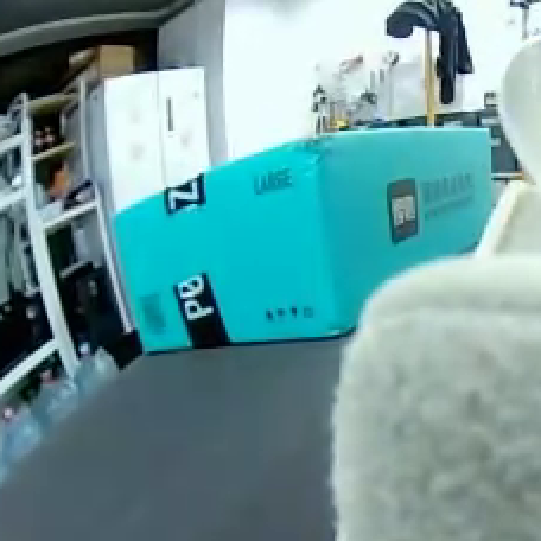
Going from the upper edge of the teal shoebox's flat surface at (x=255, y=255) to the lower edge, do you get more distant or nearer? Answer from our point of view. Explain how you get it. Normal (right, down, forward): [-0.61, 0.30, -0.74]
Result: more distant
